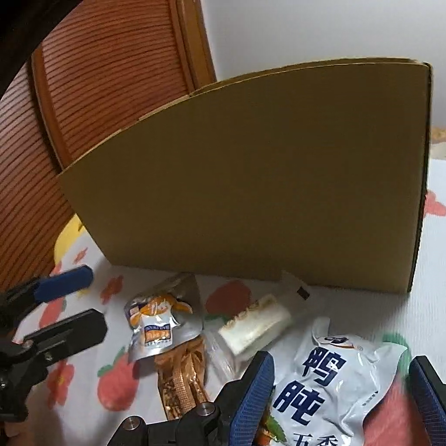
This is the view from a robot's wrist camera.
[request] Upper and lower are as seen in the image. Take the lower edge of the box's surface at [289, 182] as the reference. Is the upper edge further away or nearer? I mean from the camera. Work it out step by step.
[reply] Normal (right, down, forward): x=-0.47, y=0.63, z=-0.62
Result: Nearer.
